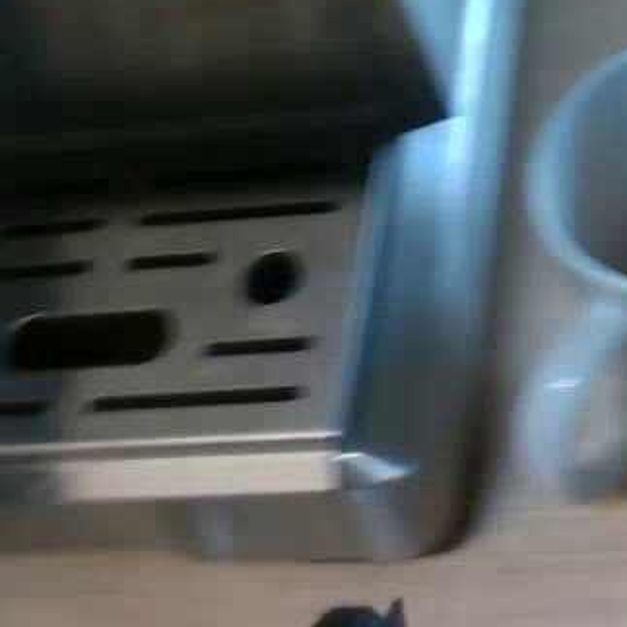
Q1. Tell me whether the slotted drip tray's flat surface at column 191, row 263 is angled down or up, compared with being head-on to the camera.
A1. up

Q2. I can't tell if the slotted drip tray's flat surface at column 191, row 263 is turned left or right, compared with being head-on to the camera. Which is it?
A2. left

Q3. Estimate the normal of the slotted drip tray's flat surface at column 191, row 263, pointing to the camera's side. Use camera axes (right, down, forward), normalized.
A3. [-0.39, -0.47, -0.79]

